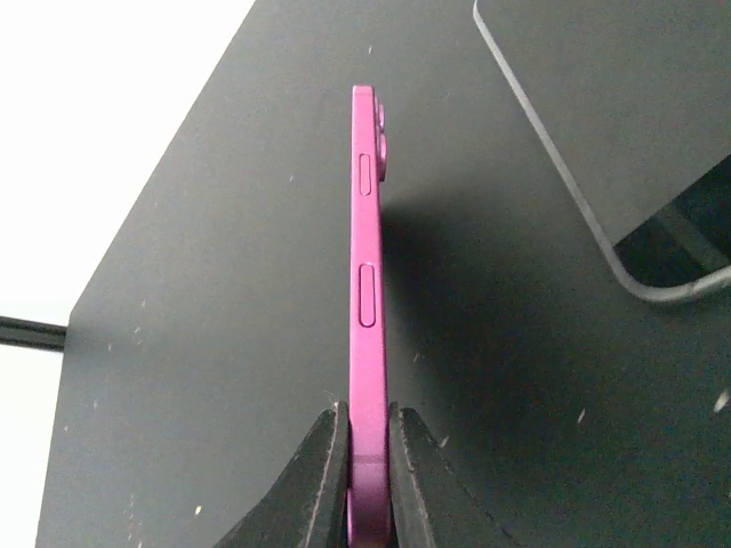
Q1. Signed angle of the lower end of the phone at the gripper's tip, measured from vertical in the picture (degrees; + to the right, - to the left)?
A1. 0

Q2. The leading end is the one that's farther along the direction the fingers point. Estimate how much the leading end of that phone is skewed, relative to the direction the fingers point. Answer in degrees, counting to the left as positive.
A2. 1

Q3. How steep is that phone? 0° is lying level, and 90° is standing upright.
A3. 9°

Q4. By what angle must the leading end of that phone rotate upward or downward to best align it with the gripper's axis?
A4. Turn it 30° downward

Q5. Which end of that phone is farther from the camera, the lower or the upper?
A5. The upper end

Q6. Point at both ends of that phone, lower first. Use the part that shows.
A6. column 367, row 546 and column 367, row 86

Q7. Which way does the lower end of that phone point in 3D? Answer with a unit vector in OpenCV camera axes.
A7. x=0.00, y=0.82, z=-0.57

